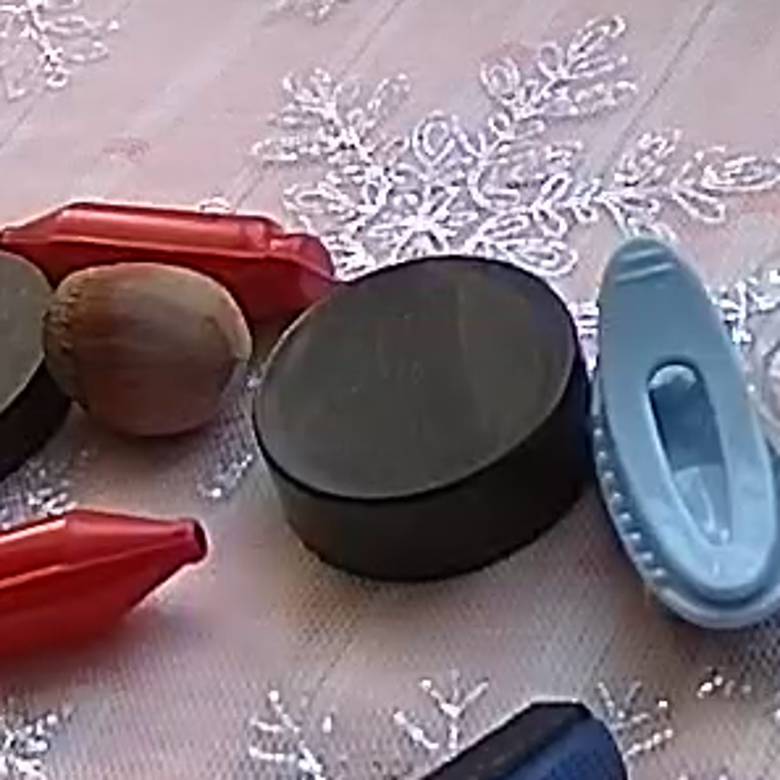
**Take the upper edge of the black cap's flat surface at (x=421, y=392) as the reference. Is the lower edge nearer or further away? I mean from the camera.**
nearer

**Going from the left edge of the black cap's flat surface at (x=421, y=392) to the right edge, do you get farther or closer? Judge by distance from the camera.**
closer

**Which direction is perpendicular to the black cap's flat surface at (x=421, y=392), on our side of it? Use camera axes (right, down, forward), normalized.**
(-0.27, -0.70, -0.67)

